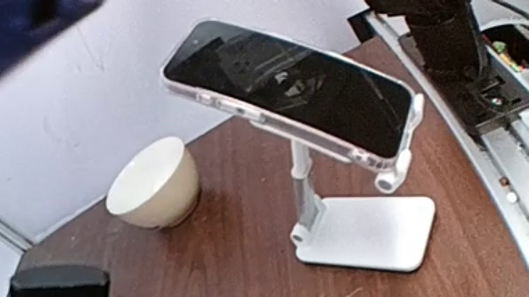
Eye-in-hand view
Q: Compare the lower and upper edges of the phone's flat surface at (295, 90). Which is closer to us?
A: Lower
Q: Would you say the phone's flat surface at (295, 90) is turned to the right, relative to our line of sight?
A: Yes
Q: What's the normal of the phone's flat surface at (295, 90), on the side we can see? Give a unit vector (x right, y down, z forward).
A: [0.09, -0.63, -0.77]
